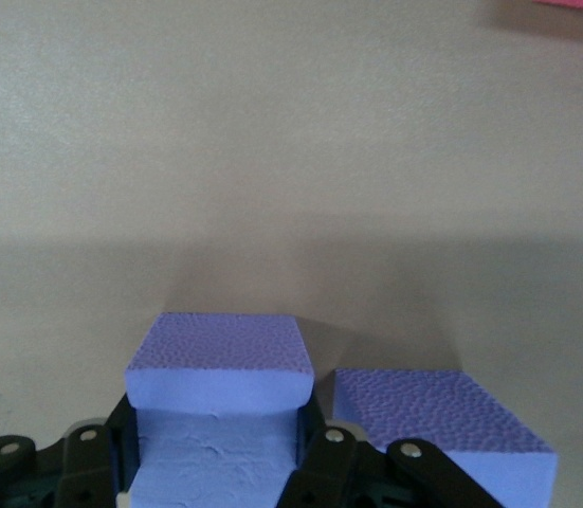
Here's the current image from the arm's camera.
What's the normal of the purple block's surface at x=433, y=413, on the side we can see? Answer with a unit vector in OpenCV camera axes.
(0.05, -0.98, -0.18)
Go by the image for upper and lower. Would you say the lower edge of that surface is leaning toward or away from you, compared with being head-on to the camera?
Toward me
